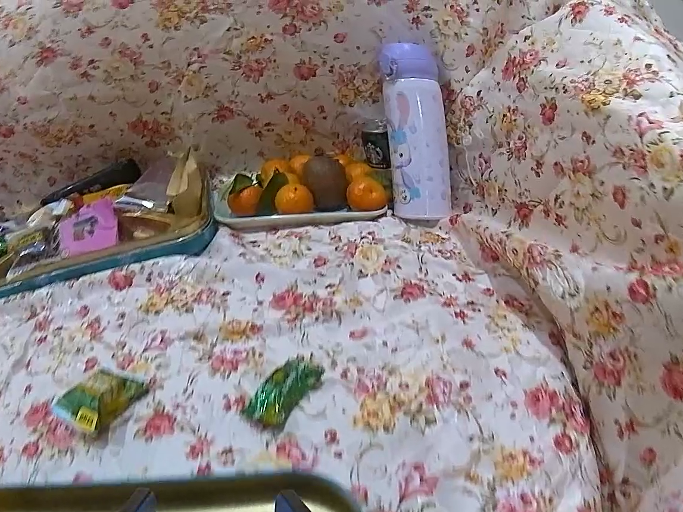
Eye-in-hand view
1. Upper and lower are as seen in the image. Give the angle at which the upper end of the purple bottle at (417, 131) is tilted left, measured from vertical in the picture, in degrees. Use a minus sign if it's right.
4
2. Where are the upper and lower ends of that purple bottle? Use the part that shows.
(408, 42) and (420, 221)
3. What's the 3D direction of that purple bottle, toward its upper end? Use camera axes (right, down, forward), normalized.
(-0.01, -0.98, -0.19)
